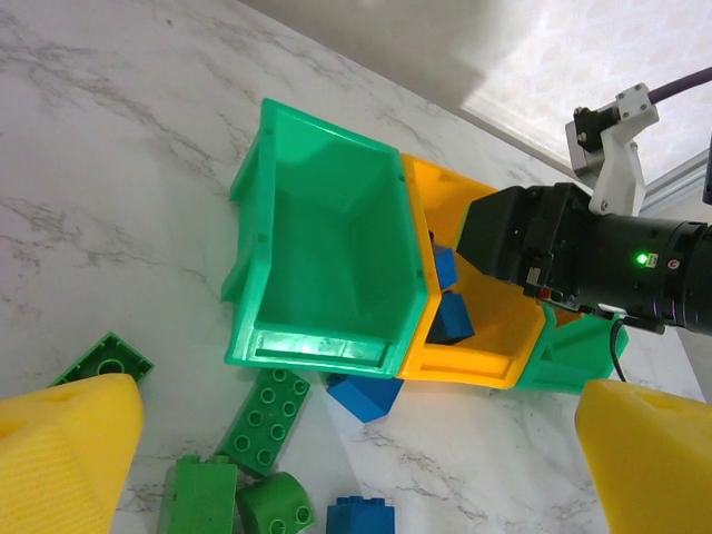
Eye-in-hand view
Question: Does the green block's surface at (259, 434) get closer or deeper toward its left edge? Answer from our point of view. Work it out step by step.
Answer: Normal (right, down, forward): x=0.54, y=-0.41, z=-0.73
Result: Closer

